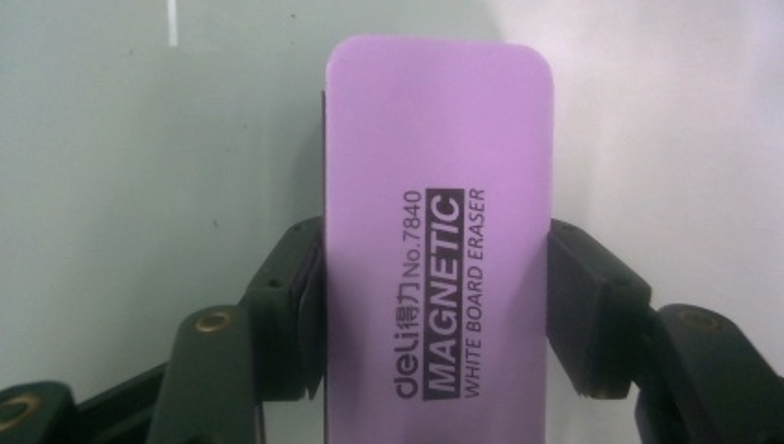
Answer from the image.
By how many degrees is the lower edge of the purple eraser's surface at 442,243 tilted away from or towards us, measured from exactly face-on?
3 degrees away
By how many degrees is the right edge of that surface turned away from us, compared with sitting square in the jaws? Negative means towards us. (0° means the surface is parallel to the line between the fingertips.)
7
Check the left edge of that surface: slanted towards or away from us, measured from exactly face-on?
towards
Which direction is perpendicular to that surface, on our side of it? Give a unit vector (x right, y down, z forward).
[0.12, 0.00, -0.99]
